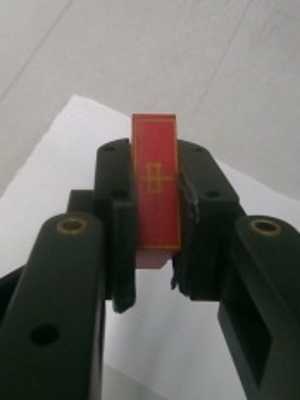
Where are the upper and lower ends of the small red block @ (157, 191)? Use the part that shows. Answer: (153, 113) and (160, 268)
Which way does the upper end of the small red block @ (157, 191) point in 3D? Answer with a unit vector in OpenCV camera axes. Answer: x=-0.04, y=-0.98, z=0.20
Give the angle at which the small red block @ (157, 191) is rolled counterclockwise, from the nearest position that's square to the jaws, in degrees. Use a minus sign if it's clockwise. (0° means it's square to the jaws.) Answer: 2
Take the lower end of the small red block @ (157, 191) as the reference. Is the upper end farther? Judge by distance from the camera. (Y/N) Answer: Y
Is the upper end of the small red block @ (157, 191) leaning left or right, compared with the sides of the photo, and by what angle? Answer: 3° left.
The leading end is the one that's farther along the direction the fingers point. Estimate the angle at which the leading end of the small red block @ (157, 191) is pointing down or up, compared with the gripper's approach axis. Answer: 62° up.
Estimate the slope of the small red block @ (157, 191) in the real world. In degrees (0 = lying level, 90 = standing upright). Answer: 8°.
